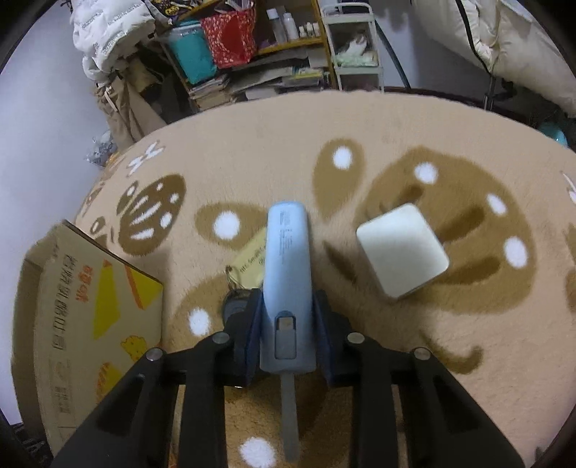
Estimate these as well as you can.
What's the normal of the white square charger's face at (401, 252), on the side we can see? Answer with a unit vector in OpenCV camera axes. (-0.33, -0.42, -0.85)
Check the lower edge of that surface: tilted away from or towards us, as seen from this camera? Towards
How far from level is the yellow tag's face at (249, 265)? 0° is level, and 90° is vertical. 2°
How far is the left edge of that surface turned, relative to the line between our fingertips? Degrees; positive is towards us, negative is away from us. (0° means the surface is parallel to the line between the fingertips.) -12
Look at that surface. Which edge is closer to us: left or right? Right
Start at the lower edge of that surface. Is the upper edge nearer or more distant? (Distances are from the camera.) More distant
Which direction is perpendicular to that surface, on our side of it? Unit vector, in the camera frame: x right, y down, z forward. (-0.21, -0.48, -0.85)
